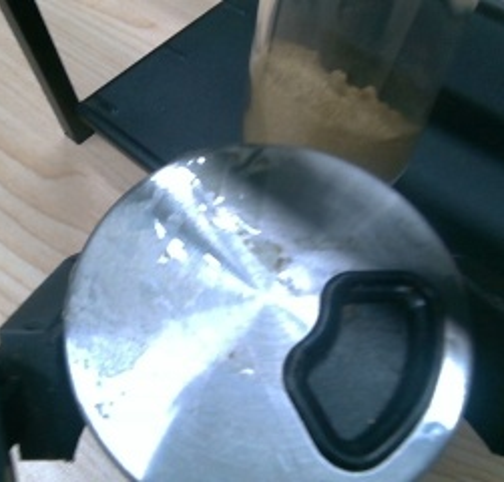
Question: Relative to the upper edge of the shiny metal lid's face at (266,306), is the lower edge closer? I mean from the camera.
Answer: Yes.

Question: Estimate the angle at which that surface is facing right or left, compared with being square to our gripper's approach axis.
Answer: Right by 1 deg.

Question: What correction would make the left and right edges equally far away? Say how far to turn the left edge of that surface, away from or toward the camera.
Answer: Turn it away from the camera by 7 deg.

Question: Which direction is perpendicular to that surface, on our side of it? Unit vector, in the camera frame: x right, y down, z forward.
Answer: [0.08, -0.29, -0.95]

